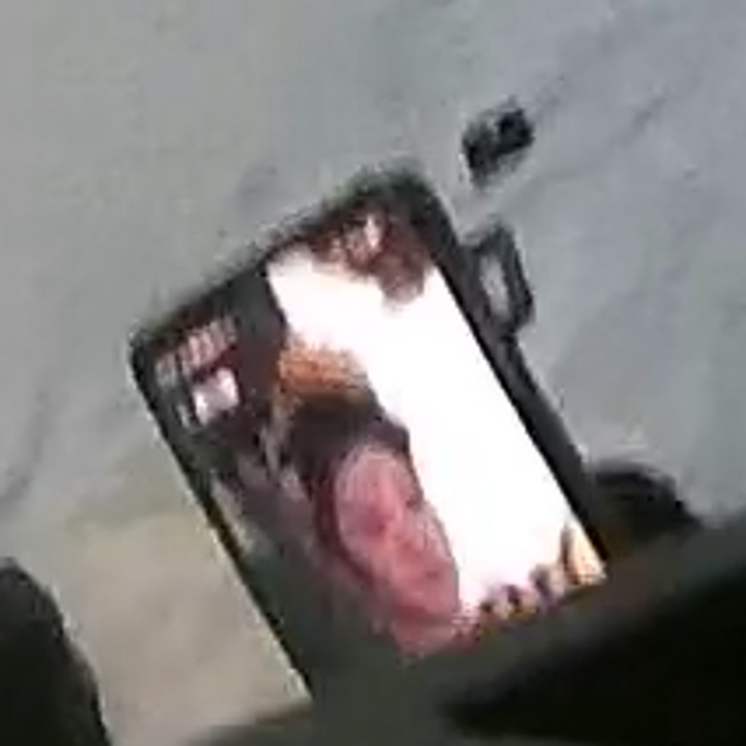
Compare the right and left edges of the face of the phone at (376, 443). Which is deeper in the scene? left
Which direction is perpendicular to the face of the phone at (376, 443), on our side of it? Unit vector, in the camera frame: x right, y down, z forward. (-0.48, 0.14, -0.87)
